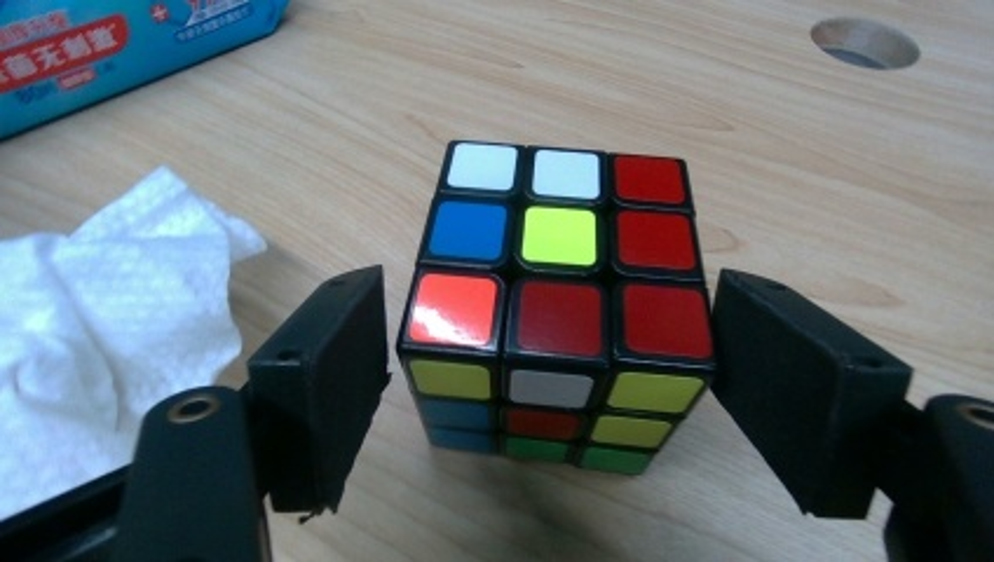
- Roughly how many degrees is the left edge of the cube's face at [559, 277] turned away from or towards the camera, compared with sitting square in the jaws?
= 0°
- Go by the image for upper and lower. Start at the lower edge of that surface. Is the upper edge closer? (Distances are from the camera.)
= No
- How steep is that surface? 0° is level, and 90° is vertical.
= 2°
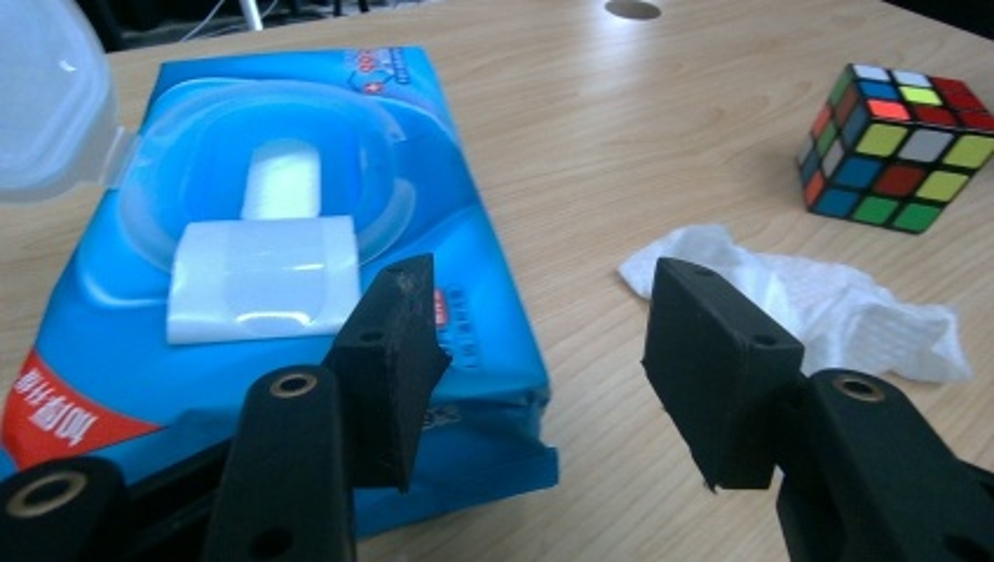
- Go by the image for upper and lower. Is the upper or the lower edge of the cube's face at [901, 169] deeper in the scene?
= The lower edge
